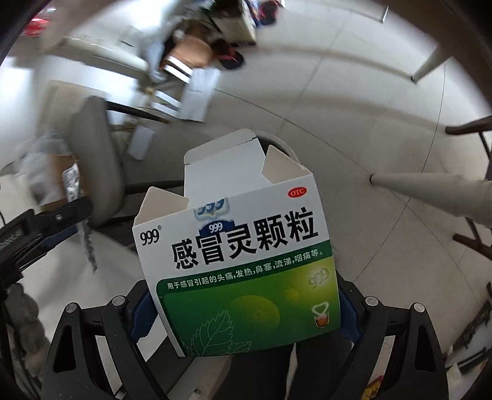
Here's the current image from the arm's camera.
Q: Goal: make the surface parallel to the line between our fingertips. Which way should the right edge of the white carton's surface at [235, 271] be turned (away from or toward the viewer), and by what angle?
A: turn it away from the viewer by 5°
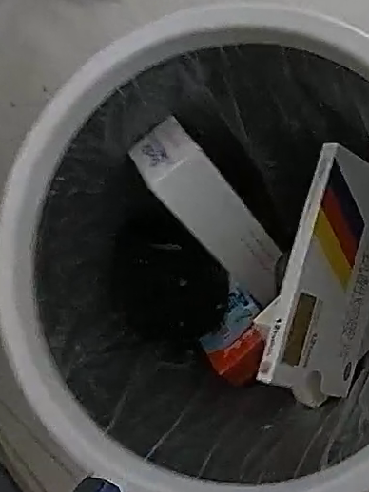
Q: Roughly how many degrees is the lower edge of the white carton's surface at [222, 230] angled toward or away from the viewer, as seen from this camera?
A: away by 19°
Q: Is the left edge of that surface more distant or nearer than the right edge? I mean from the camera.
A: nearer
